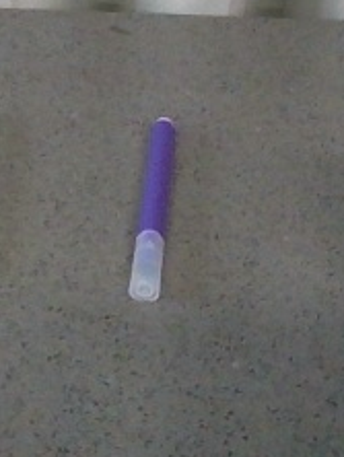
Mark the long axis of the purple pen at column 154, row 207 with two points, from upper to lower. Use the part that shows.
column 165, row 118 and column 143, row 300
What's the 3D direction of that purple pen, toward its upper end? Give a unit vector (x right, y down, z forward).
x=0.08, y=-0.73, z=0.68
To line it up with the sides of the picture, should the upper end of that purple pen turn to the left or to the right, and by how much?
turn it to the left by 7 degrees
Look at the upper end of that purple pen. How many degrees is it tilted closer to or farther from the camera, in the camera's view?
farther from the camera by 45 degrees
